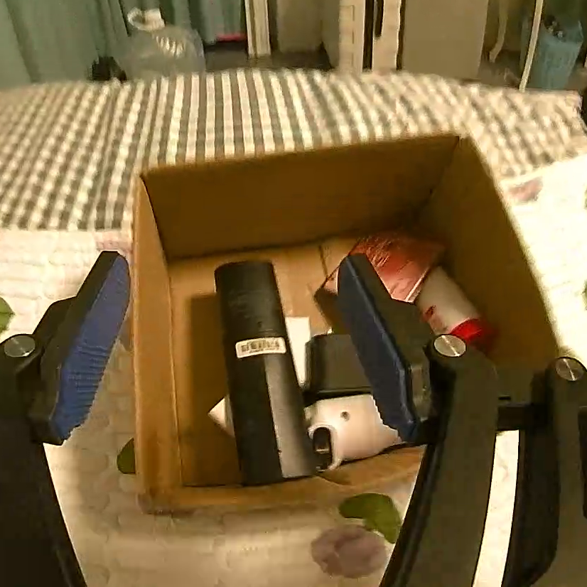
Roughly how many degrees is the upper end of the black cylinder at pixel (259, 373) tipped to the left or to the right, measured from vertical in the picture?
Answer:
Left by 9°.
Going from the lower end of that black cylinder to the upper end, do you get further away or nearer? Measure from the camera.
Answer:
Further away.
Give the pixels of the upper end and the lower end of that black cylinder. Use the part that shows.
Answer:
(242, 260) and (277, 483)
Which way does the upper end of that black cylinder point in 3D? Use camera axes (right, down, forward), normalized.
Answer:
(-0.20, -0.85, 0.49)
